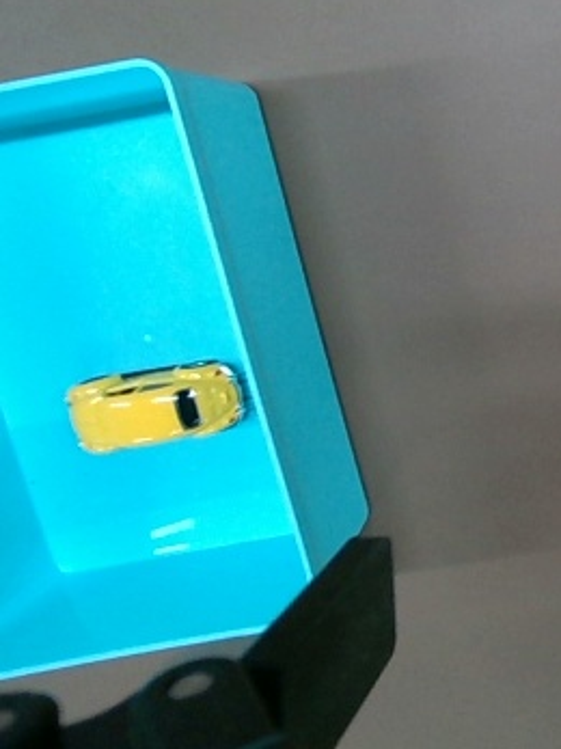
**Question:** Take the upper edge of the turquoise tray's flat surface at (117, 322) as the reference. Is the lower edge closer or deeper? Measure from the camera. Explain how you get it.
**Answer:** Normal (right, down, forward): x=-0.42, y=0.33, z=-0.85
Result: deeper

